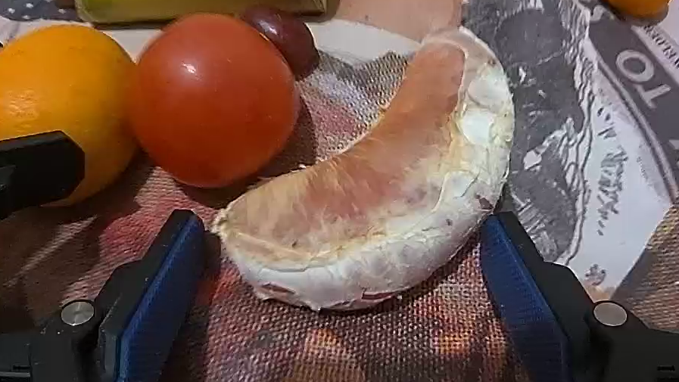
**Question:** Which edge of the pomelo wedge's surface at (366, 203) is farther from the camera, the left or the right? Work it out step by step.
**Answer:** Normal (right, down, forward): [-0.19, -0.59, -0.78]
Result: left

